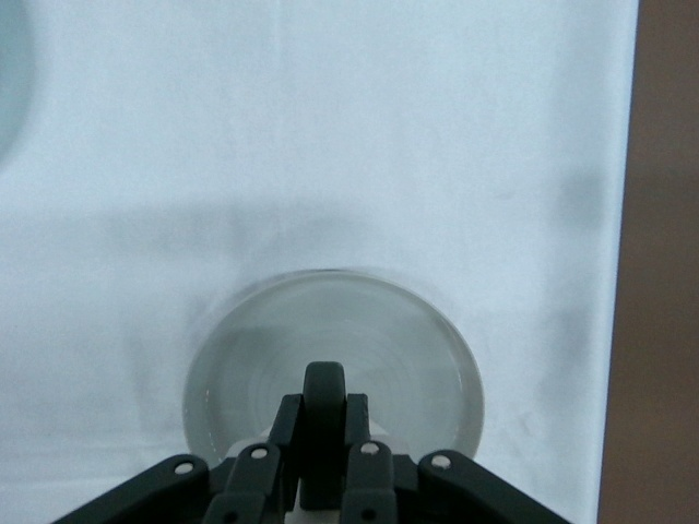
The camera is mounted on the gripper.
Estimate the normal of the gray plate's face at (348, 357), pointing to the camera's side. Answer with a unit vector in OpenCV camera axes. [0.01, 0.17, -0.98]
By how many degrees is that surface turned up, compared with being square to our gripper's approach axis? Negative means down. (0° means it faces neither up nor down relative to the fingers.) -4
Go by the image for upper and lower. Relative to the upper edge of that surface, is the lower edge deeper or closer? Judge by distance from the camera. Deeper
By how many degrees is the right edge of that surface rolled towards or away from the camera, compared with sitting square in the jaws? 0 degrees
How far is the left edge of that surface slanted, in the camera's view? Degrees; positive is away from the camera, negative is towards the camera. 0
